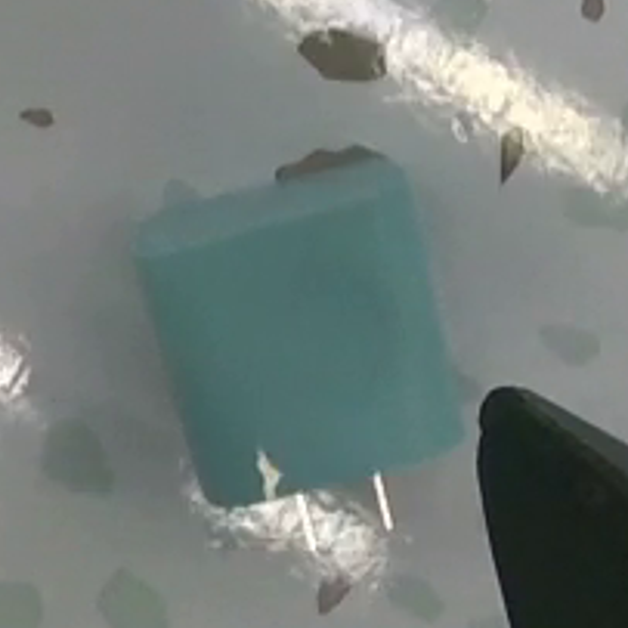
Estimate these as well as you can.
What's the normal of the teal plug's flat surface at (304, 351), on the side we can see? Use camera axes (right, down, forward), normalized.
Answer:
x=0.12, y=0.28, z=-0.95
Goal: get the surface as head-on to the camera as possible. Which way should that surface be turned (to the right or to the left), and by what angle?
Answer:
turn it left by 7°
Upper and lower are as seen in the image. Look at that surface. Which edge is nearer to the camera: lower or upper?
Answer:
upper
